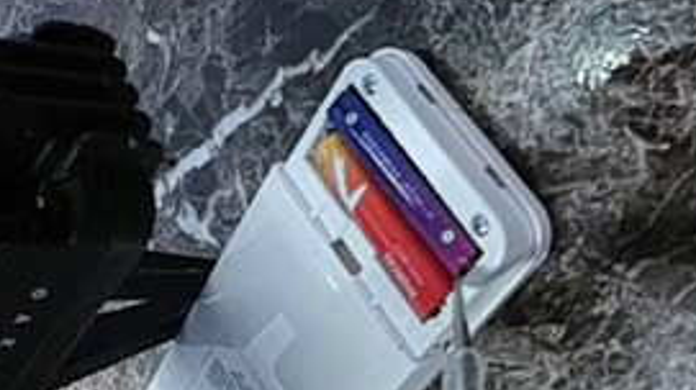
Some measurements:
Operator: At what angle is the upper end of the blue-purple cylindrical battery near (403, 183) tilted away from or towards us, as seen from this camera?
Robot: away by 22 degrees
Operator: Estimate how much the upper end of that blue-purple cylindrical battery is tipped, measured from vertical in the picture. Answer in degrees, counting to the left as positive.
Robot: 38
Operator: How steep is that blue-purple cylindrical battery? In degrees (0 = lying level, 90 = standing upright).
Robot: 3 degrees
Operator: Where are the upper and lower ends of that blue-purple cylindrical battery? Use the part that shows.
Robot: (336, 97) and (470, 268)
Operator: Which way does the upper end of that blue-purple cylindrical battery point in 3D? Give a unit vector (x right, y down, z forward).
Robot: (-0.55, -0.74, 0.40)
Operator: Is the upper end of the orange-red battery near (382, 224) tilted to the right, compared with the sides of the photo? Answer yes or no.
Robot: no
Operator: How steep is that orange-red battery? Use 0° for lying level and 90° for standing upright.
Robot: 2 degrees
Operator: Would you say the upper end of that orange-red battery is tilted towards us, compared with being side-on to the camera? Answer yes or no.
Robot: no
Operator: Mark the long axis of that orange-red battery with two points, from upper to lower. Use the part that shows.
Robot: (319, 140) and (445, 307)
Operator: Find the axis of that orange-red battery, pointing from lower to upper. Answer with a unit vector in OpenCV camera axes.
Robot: (-0.54, -0.73, 0.42)
